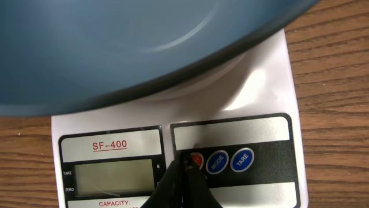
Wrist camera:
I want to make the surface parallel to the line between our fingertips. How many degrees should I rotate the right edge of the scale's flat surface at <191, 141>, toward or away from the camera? turn it away from the camera by 6°
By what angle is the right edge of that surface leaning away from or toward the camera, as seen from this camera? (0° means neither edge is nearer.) toward the camera by 4°
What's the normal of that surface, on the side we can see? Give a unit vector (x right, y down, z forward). (-0.11, -0.03, -0.99)
